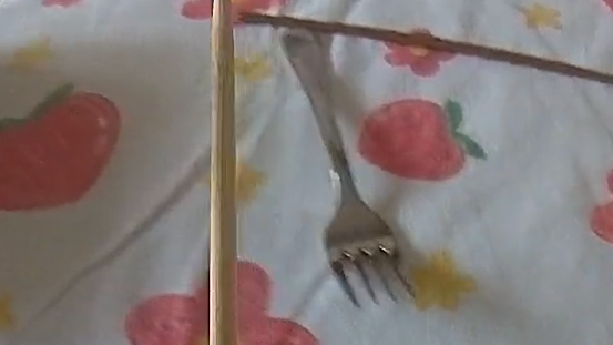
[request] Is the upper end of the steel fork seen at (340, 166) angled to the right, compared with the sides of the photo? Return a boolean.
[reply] False
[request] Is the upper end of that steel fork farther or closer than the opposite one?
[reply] Farther.
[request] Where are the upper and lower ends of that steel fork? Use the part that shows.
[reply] (298, 28) and (378, 305)
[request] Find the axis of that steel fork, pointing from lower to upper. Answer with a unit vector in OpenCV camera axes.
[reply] x=-0.17, y=-0.72, z=0.67
